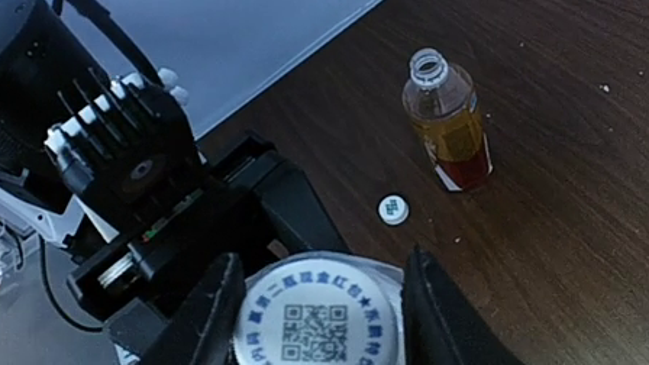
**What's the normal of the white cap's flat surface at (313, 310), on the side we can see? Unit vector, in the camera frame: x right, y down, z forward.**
(-0.01, -0.39, -0.92)

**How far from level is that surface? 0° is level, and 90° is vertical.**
23°.

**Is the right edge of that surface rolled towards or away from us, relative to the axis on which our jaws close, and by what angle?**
0°.

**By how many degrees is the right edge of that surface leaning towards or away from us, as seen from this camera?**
2° towards us.

